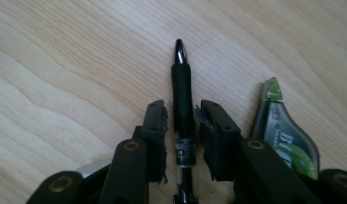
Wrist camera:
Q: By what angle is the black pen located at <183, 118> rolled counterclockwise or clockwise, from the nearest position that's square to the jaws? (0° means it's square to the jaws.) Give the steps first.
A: Ends: upper <178, 39>; lower <188, 203>
Axis, lower to upper (right, down, forward): (-0.05, -0.99, 0.13)
Fingers: (-0.04, -0.31, 0.95)
Result: 3° counterclockwise
